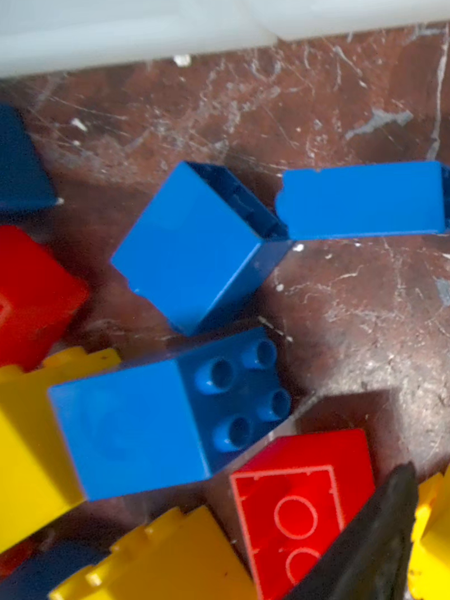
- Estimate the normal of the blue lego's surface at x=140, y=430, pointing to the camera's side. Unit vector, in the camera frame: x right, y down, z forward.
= x=-0.66, y=0.19, z=-0.73
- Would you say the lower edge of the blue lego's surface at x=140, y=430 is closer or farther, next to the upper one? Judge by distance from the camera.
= farther
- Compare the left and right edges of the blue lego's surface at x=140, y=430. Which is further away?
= the left edge
